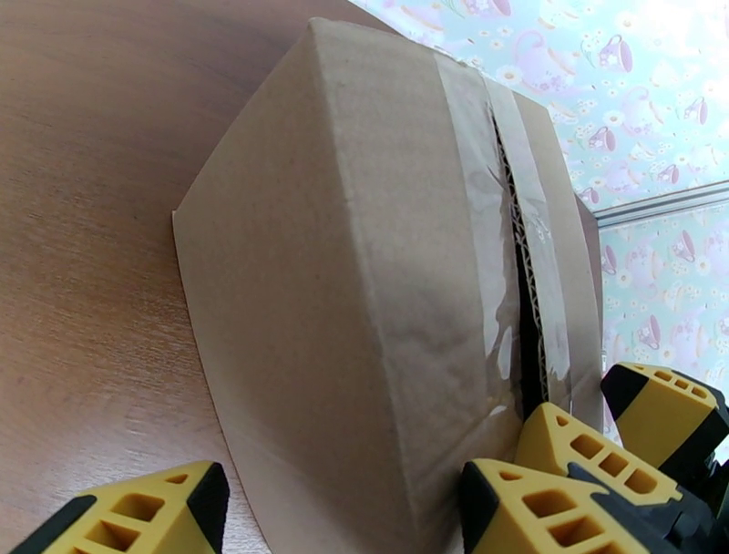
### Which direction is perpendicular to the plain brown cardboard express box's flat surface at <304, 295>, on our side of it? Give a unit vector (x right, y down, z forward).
x=-0.75, y=0.15, z=-0.64

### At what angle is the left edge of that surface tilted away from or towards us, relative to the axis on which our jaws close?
Away by 52°.

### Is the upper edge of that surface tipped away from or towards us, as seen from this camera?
Towards.

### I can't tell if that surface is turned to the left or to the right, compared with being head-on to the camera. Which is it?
Left.

